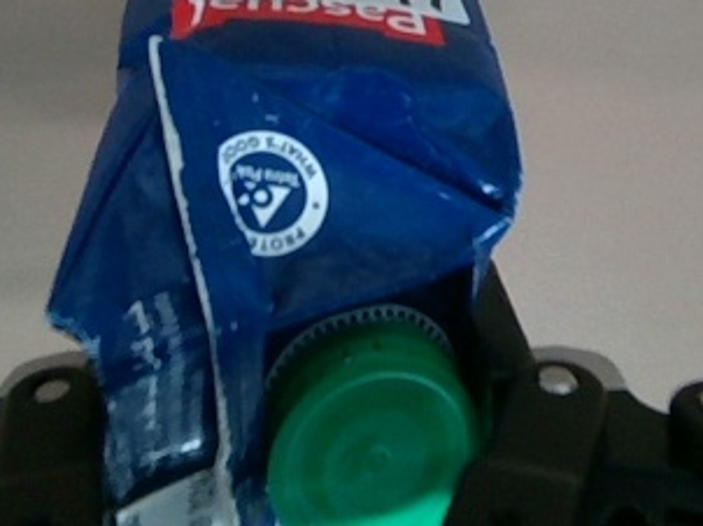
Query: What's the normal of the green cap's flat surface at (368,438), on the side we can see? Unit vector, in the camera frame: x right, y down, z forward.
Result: [0.07, 0.48, -0.88]
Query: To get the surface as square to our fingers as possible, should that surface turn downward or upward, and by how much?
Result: Turn it up by 4°.
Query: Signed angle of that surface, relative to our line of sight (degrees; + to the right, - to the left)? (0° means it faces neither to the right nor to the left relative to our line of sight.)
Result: 6
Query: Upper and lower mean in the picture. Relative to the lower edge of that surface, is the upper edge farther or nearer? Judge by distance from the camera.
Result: Nearer.
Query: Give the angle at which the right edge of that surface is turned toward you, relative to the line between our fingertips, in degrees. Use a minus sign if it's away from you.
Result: -5
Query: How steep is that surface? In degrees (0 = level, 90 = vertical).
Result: 15°.
